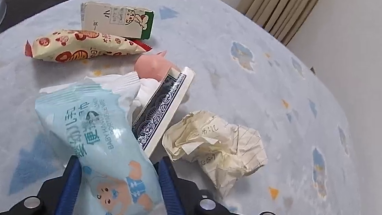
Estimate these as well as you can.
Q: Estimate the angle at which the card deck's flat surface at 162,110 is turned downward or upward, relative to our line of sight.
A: 14° up
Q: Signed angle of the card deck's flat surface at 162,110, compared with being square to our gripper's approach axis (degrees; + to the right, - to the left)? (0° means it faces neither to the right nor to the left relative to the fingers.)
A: -8
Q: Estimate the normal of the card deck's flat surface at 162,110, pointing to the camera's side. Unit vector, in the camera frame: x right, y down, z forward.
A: [0.20, -0.26, -0.94]
